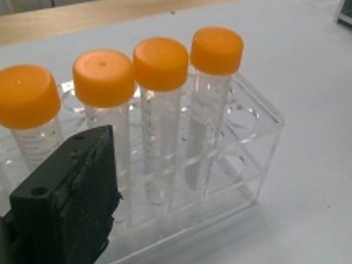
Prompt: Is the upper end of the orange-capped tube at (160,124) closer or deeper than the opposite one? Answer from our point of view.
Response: Closer

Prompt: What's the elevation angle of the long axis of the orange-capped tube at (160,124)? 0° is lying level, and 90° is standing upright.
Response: 90°

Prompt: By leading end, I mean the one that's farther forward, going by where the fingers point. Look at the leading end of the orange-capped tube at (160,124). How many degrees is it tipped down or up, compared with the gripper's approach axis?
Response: Down by 62°

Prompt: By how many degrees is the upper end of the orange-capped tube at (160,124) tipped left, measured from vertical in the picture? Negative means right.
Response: -1

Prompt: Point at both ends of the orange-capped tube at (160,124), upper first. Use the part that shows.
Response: (161,39) and (159,209)

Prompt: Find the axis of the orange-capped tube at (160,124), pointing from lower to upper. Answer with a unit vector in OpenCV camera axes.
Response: (0.04, -0.71, -0.70)

